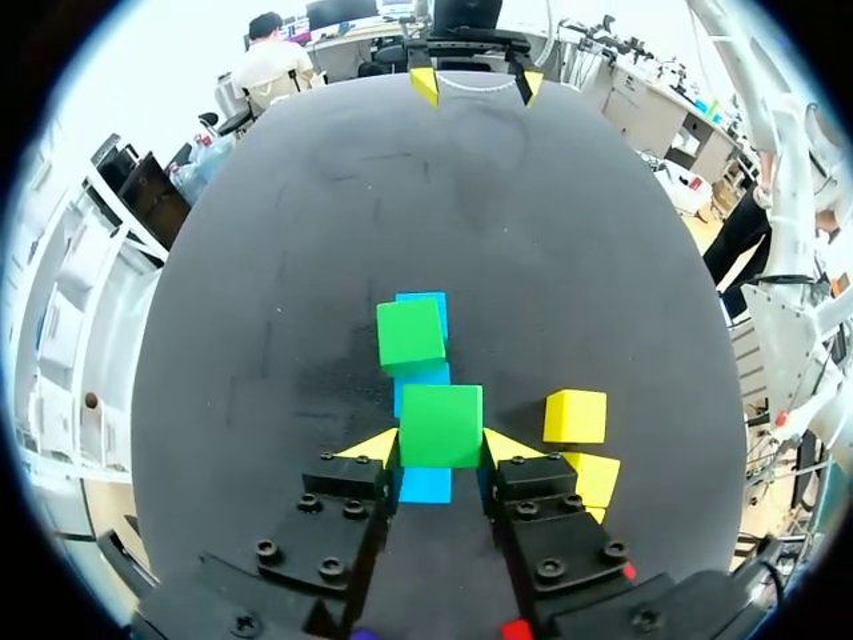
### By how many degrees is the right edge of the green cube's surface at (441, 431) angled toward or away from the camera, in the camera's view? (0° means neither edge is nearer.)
2 deg toward the camera

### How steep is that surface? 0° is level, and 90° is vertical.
2 deg

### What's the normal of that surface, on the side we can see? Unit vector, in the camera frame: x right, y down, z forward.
x=-0.08, y=-0.40, z=-0.91

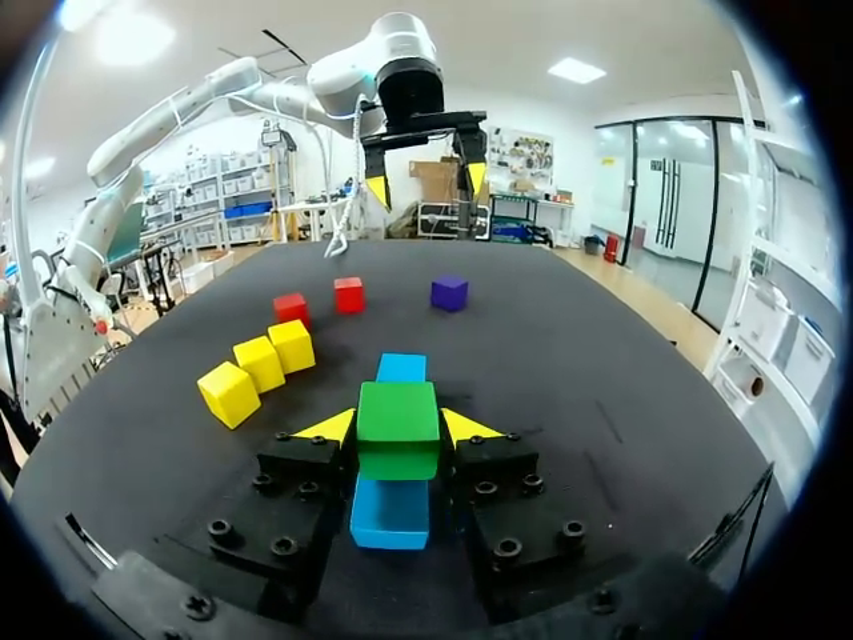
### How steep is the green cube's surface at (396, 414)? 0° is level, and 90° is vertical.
1 deg

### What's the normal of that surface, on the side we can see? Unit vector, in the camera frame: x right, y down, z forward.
x=0.04, y=-0.87, z=-0.49

